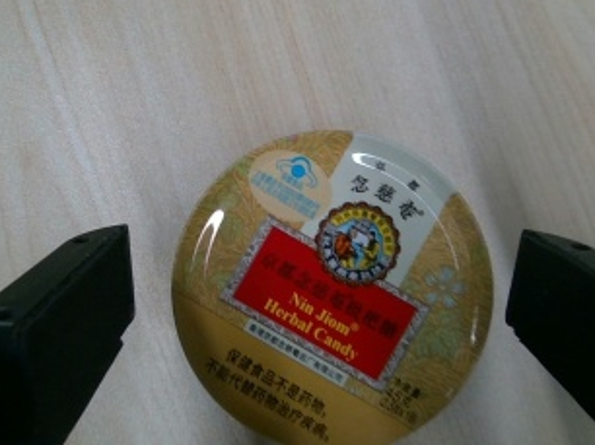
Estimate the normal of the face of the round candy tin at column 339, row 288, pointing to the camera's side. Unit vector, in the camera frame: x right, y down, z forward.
(0.03, -0.01, -1.00)
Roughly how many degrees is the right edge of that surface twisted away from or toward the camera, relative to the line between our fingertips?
Toward the camera by 1 deg.
